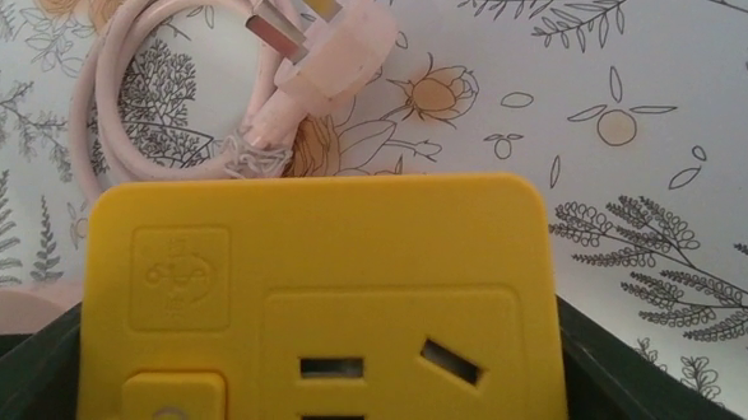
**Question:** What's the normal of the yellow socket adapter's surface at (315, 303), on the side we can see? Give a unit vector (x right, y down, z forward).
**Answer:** x=0.00, y=0.07, z=-1.00

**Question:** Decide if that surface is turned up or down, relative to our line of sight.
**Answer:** down

